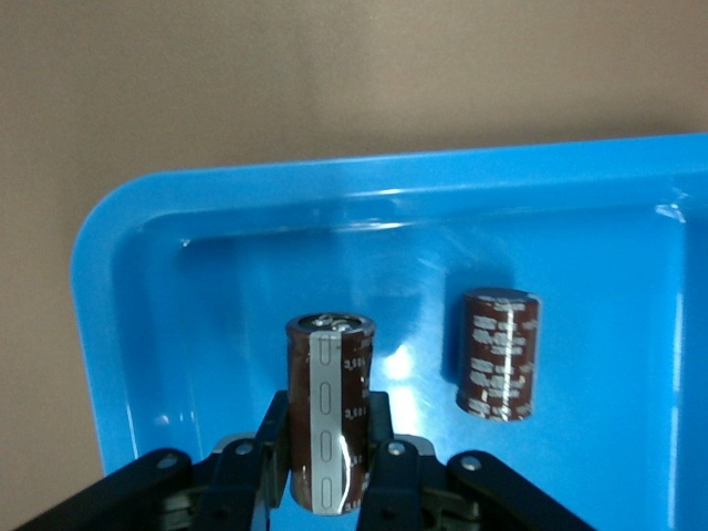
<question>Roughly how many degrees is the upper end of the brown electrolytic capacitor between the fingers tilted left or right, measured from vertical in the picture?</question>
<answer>0 degrees.</answer>
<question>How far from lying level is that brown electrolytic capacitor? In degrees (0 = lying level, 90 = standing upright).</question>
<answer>4 degrees.</answer>
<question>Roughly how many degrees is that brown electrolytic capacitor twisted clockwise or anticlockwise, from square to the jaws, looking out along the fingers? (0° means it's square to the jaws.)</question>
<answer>Clockwise by 1 degree.</answer>
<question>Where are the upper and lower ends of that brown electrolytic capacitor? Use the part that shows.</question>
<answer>column 328, row 313 and column 329, row 515</answer>
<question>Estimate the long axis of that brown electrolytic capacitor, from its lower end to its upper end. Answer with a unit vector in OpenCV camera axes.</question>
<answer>[0.00, -1.00, -0.06]</answer>
